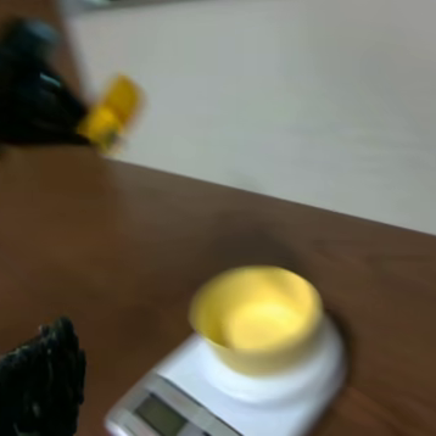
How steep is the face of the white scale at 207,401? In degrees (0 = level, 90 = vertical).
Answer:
6 degrees
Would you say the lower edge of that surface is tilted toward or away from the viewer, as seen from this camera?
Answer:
toward the viewer
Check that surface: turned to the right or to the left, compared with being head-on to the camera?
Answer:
to the left
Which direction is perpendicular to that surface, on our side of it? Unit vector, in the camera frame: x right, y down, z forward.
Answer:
[-0.25, -0.81, -0.53]
